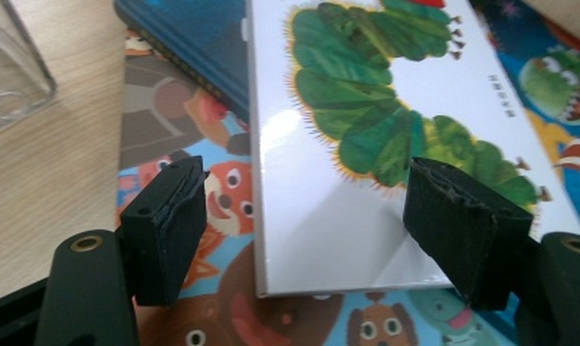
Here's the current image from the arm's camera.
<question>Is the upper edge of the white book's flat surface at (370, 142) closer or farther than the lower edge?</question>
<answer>Farther.</answer>
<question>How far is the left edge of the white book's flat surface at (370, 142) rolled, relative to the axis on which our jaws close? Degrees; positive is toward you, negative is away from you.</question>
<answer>11</answer>
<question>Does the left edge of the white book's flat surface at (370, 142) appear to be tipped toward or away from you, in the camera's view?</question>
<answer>Toward me.</answer>
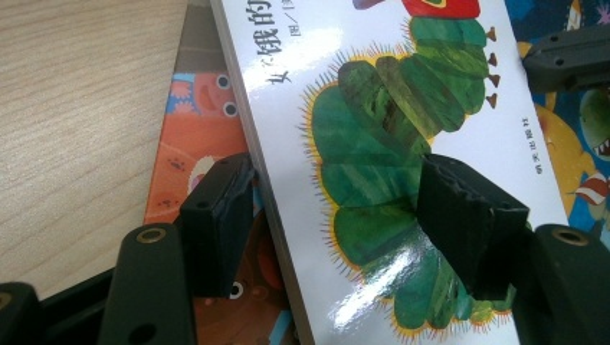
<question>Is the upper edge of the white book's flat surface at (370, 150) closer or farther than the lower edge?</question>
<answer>Farther.</answer>
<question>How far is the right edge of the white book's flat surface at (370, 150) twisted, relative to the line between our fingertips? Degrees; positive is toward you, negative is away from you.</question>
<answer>-21</answer>
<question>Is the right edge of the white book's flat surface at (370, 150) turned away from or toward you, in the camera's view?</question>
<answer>Away from me.</answer>
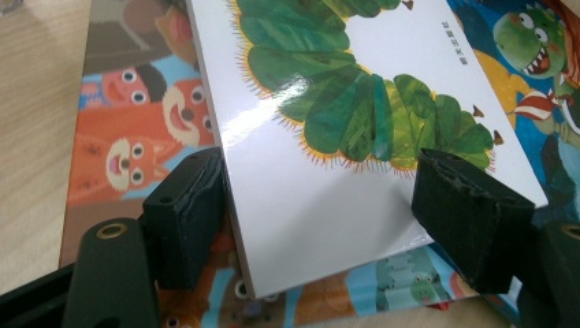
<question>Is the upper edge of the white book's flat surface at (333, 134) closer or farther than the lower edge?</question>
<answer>Farther.</answer>
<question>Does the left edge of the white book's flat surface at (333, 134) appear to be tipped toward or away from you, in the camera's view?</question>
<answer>Toward me.</answer>
